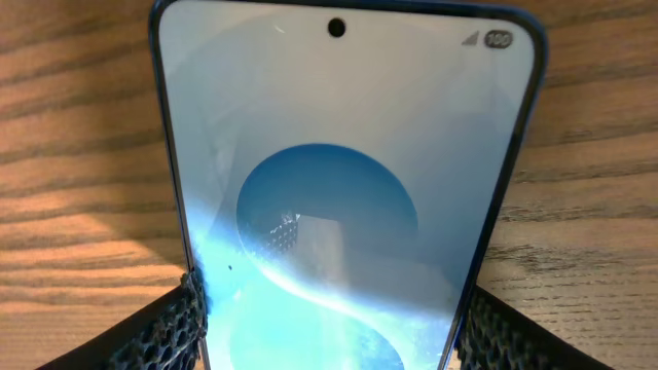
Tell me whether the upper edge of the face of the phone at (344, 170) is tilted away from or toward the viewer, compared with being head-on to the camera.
Toward
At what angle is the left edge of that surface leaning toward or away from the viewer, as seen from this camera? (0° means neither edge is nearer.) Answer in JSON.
{"direction": "away", "degrees": 4}
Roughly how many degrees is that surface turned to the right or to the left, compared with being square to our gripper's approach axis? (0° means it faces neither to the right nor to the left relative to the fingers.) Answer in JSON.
{"direction": "left", "degrees": 5}
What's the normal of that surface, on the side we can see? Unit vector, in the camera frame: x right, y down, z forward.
[-0.10, 0.41, -0.91]
